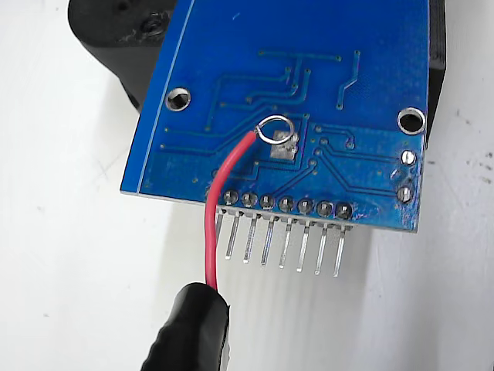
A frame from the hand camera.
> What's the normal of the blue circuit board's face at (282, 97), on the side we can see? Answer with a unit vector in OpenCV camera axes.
(-0.18, -0.31, -0.93)
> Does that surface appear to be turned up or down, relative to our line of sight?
Up
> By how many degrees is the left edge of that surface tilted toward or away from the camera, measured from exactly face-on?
8° away
